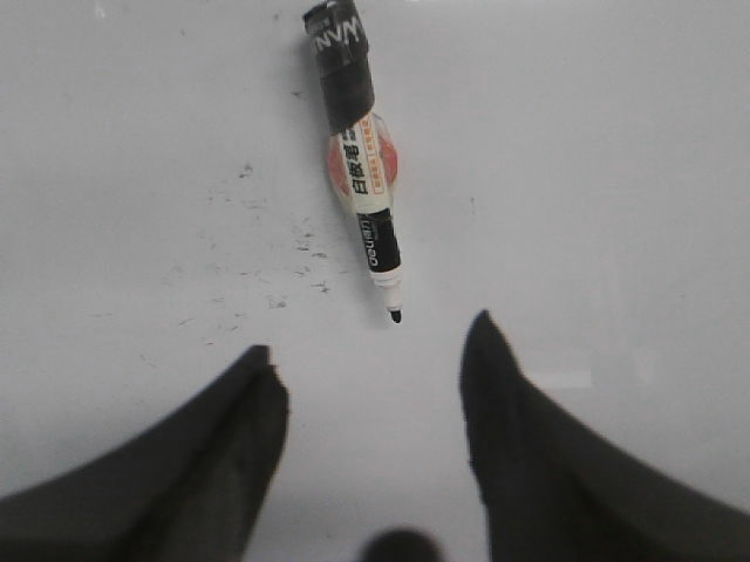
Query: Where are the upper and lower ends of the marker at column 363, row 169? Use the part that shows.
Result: column 328, row 0 and column 395, row 323
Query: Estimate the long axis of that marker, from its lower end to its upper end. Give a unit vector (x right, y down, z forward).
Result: (-0.19, -0.85, -0.49)
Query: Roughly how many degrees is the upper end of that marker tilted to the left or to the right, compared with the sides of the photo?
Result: Left by 12°
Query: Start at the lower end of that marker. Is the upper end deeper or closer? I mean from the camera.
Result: Closer
